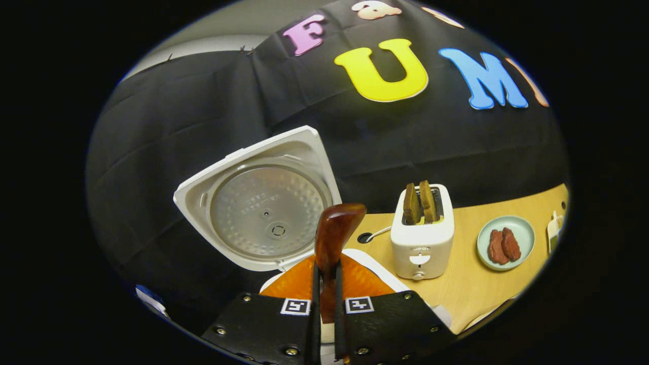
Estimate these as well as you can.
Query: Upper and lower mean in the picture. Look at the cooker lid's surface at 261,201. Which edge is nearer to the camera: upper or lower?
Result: the upper edge
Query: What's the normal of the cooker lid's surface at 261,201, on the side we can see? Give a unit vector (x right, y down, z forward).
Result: (0.38, 0.32, -0.87)
